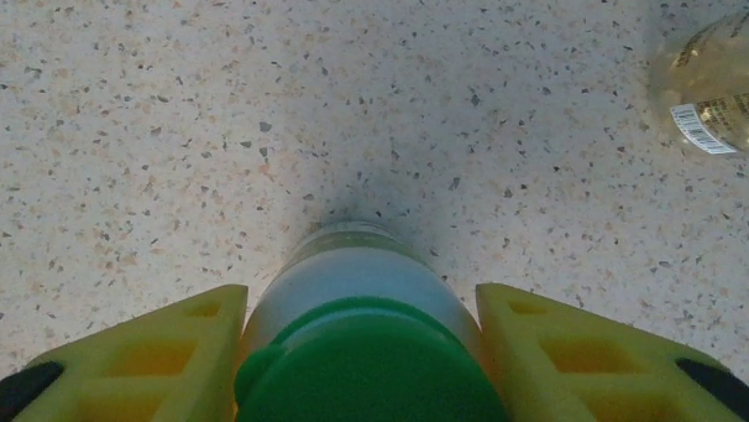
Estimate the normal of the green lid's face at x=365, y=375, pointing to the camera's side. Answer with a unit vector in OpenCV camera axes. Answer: x=0.10, y=0.01, z=-0.99
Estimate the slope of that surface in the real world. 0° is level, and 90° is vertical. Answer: 3 degrees.
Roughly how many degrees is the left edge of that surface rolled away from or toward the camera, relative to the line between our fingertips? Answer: Toward by 4 degrees.
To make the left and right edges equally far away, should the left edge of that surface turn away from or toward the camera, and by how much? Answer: Turn it away from the camera by 5 degrees.
